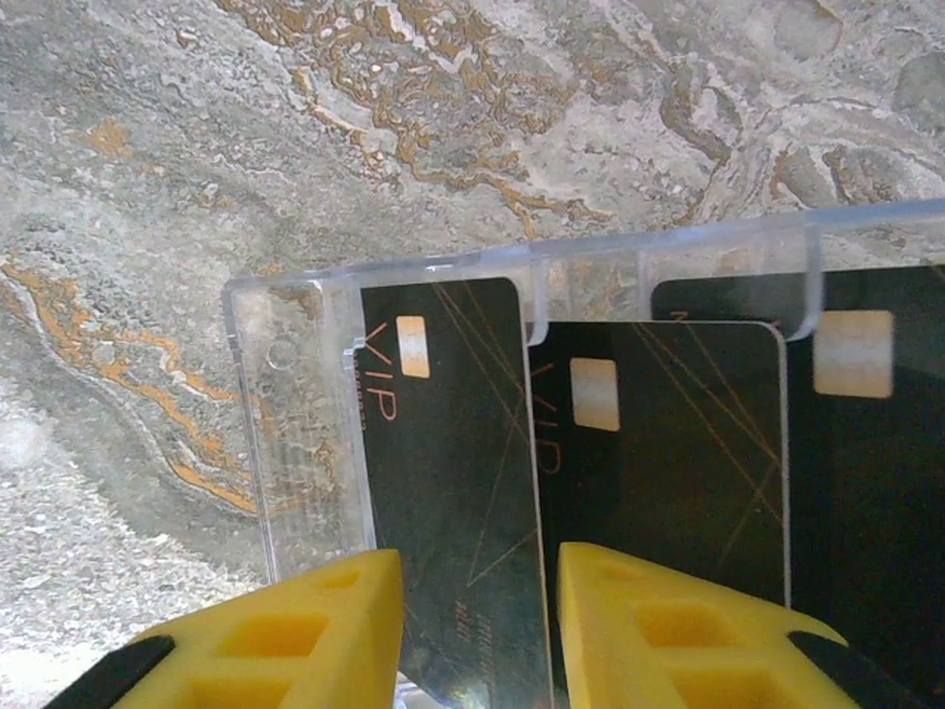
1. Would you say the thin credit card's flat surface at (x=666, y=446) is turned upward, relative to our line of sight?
nope
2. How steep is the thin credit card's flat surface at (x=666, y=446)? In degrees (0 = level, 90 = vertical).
56 degrees
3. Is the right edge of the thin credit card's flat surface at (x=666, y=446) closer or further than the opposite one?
closer
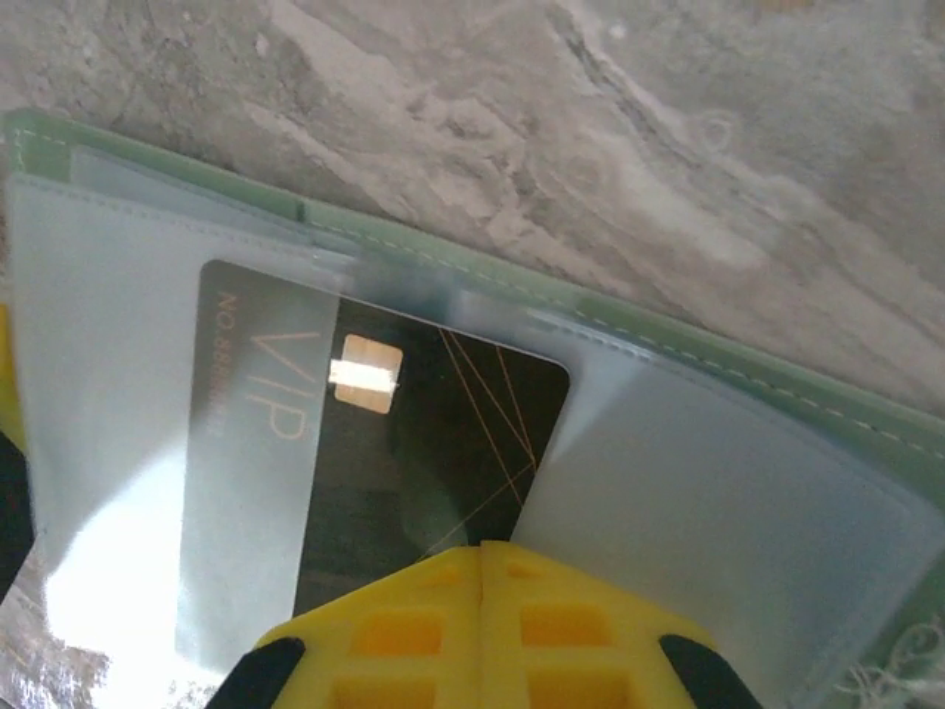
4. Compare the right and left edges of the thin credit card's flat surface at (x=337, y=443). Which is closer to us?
the right edge
